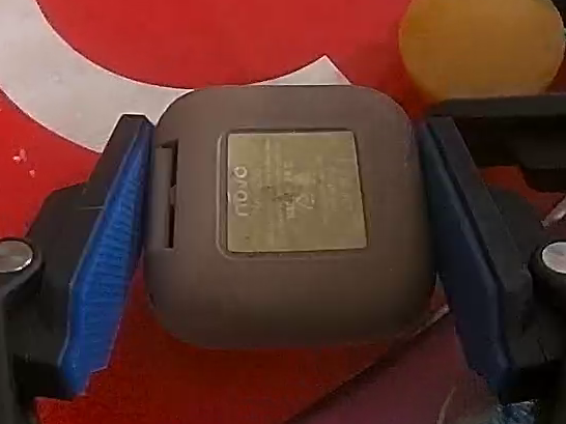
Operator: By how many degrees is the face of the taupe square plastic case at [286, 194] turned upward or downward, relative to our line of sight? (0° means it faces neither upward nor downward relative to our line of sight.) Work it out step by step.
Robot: Normal (right, down, forward): [0.06, -0.35, -0.93]
Result: Up by 22°
